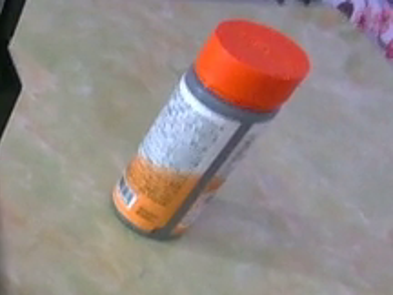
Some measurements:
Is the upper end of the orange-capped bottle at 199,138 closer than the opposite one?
yes
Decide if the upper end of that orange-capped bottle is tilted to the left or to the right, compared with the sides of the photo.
right
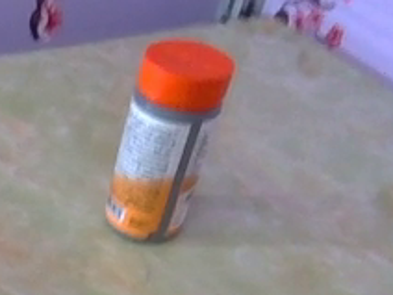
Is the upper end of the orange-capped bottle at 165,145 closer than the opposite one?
yes
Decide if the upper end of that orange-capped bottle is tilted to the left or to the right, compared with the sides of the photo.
right
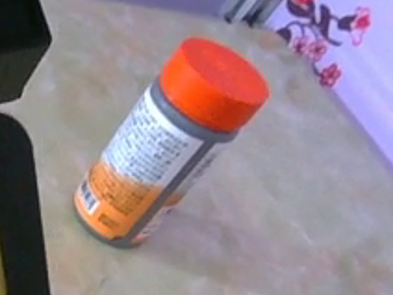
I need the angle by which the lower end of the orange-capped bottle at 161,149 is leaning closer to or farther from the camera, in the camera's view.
farther by 26°
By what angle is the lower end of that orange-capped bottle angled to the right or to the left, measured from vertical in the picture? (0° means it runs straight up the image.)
left by 38°
